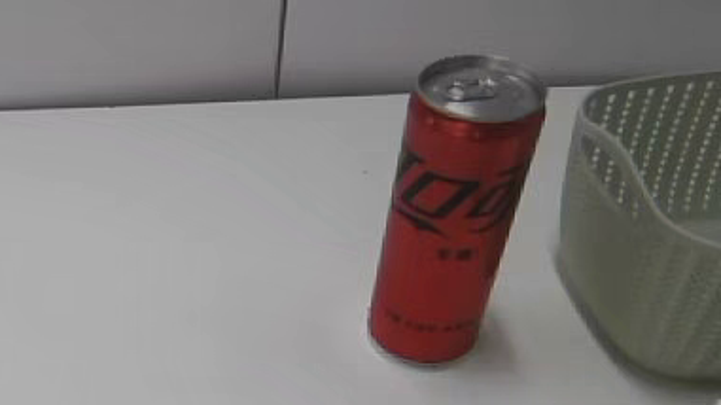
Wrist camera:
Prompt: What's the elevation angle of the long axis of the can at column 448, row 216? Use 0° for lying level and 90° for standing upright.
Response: 78°.

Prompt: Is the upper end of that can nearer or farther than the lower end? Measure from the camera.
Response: Nearer.

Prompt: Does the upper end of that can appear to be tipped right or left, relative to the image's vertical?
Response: Right.

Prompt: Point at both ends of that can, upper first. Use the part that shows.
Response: column 484, row 56 and column 415, row 362

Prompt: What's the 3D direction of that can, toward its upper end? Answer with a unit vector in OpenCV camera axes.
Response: [0.12, -0.93, -0.35]

